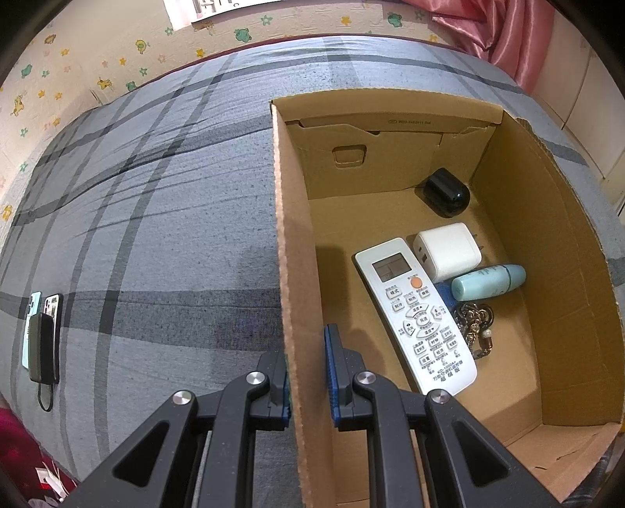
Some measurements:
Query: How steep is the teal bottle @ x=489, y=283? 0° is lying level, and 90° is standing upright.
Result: 2 degrees
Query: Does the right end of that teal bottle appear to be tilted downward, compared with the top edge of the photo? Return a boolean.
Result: false
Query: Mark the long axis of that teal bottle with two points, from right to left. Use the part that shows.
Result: x=525, y=271 and x=451, y=293
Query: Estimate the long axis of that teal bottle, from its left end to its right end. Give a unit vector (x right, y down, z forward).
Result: [0.98, -0.18, -0.03]
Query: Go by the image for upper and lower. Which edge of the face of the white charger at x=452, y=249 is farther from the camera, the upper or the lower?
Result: upper
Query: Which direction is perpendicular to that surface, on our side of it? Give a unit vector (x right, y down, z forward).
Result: [-0.13, -0.46, -0.88]
